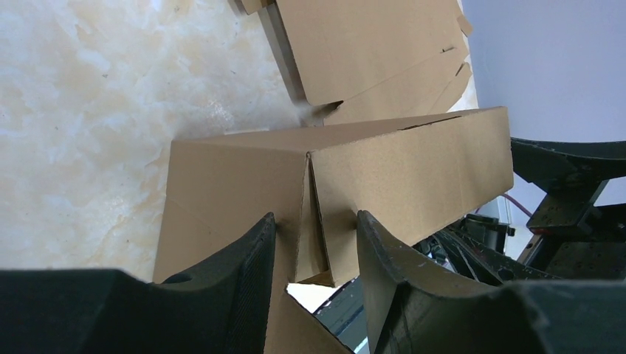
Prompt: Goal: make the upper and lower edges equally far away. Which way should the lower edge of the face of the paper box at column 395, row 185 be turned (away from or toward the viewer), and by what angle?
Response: Turn it toward the viewer by 7 degrees.

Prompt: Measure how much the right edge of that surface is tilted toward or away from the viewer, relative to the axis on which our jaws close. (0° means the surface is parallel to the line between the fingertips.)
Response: Away from the viewer by 35 degrees.

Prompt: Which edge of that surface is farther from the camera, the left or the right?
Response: The right edge.

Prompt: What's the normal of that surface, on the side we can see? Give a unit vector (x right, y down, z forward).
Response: [0.55, 0.06, -0.83]

